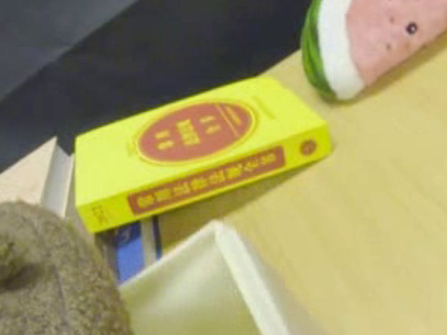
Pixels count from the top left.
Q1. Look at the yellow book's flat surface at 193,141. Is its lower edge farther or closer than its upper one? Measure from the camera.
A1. closer

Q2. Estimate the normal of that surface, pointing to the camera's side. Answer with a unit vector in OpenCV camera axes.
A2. [-0.22, -0.77, -0.60]

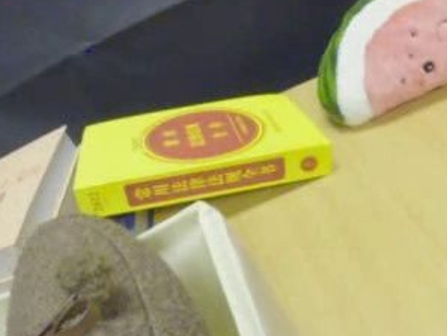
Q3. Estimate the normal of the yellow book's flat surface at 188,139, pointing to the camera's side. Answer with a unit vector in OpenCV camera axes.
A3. [-0.11, -0.83, -0.55]

